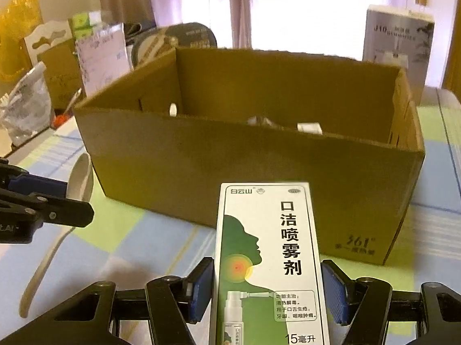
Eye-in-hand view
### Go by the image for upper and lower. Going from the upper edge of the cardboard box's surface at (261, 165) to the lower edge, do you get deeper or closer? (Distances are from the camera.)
Deeper.

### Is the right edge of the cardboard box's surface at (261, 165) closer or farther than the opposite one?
Closer.

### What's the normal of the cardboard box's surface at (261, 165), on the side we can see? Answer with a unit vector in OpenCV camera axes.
[-0.39, 0.59, -0.71]

